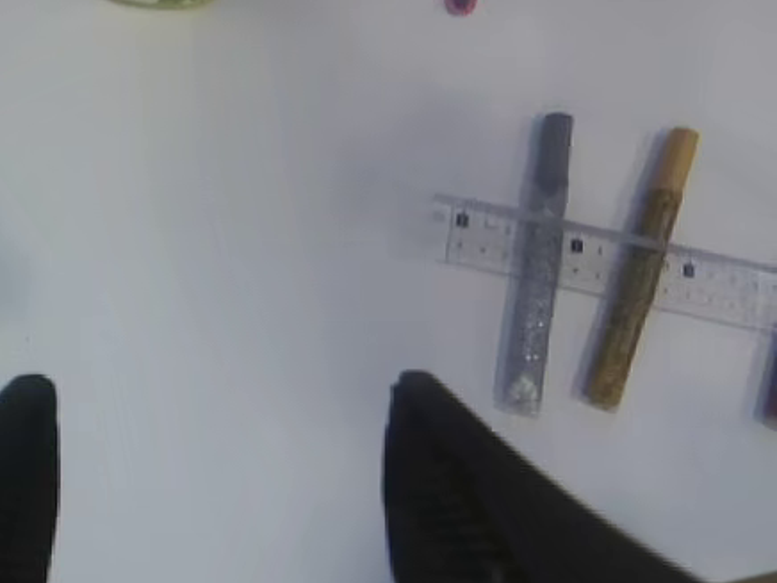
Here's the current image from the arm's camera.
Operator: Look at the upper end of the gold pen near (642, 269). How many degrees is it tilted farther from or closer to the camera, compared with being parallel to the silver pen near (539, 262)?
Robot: 4 deg farther
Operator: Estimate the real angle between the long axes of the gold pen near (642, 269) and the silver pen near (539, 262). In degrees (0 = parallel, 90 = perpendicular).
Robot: 11 deg
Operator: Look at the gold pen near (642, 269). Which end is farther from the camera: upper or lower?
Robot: upper
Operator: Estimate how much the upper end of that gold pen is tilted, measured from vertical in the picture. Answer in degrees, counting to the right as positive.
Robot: 18
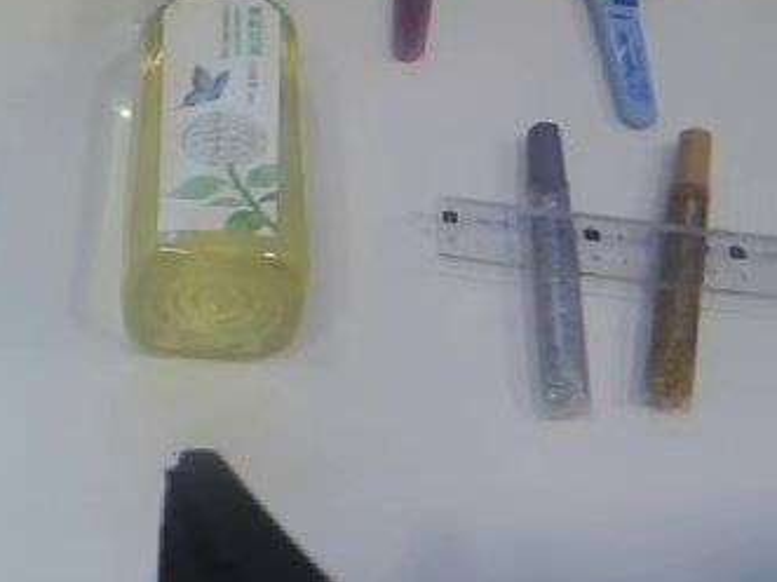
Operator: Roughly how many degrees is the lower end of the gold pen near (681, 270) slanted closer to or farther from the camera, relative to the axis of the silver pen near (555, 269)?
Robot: 4 deg closer
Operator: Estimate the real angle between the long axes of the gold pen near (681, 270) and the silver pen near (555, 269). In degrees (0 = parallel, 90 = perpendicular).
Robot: 12 deg
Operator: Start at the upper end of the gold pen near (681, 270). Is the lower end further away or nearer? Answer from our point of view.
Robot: nearer
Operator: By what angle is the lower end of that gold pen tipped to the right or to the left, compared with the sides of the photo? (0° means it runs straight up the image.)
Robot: 6 deg left
